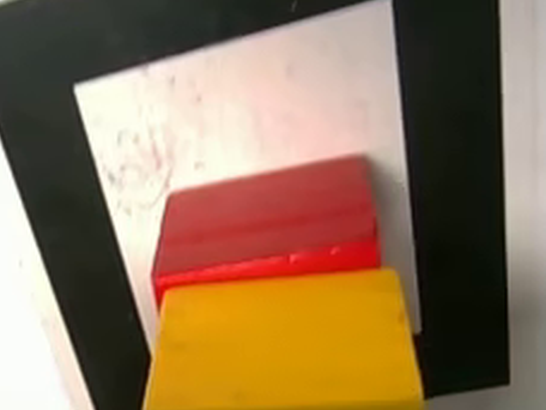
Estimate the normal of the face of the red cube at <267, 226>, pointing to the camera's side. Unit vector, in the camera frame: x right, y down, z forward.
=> (-0.20, -0.90, -0.39)
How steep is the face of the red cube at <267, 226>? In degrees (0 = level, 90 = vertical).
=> 89°.
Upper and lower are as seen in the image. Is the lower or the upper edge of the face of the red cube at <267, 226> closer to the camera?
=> Lower.
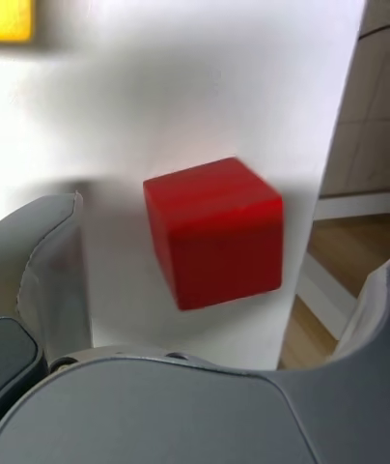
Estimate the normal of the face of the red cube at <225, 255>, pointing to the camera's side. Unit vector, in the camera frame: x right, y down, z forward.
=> (0.30, 0.48, -0.82)
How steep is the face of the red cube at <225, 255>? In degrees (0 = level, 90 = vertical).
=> 2°.
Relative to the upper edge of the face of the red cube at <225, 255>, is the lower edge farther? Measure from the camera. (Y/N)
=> Y
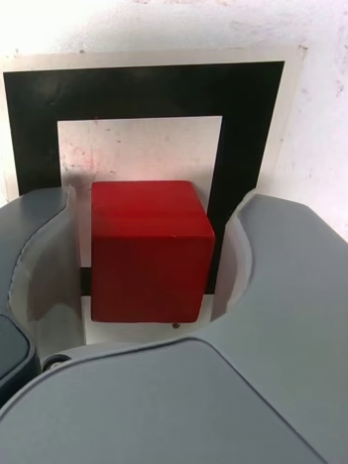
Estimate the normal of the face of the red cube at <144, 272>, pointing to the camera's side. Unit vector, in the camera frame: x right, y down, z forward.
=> (0.18, 0.45, -0.87)
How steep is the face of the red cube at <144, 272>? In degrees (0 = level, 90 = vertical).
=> 6°.
